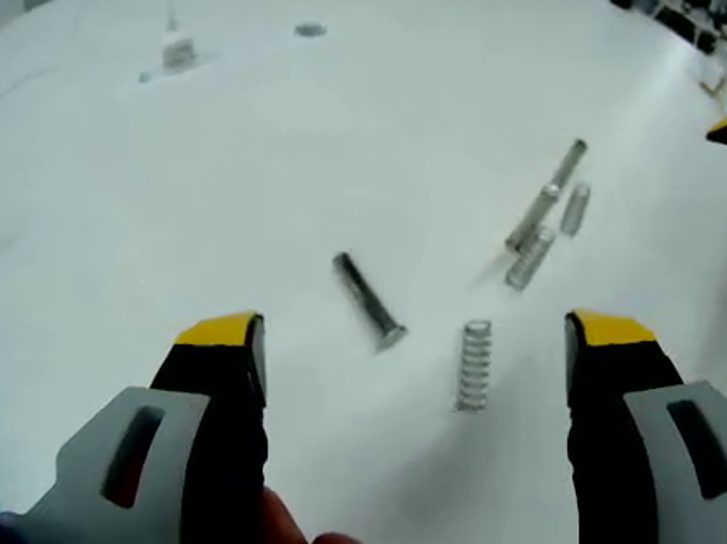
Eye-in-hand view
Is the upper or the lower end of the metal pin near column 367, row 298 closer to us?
lower
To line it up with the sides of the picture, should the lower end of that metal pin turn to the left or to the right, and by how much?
turn it 35 deg left
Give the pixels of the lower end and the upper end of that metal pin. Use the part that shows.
column 398, row 341 and column 338, row 255
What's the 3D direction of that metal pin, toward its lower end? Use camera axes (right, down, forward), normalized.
[0.52, 0.78, -0.36]
